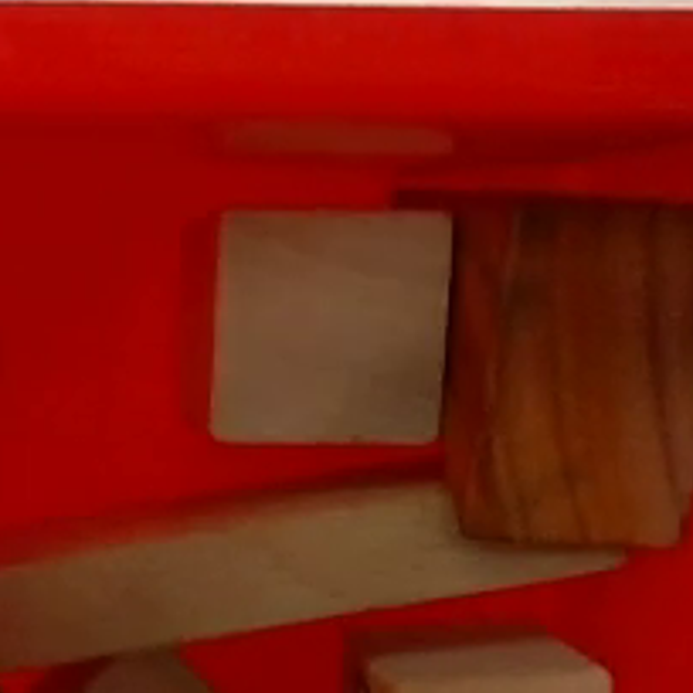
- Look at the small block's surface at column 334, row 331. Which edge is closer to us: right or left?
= Left
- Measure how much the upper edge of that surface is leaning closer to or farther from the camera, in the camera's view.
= 4 degrees closer
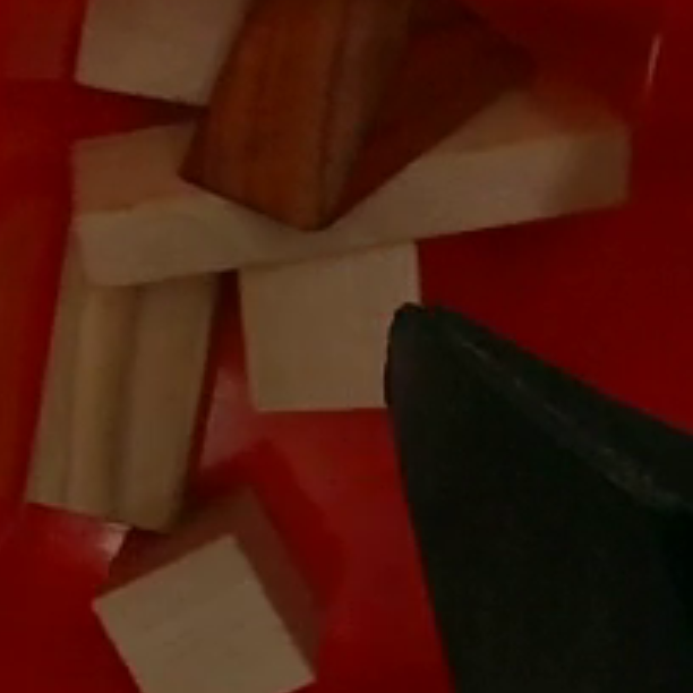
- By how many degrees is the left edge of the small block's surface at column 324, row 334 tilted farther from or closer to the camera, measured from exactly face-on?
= 7 degrees farther
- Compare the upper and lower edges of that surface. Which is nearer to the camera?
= Upper
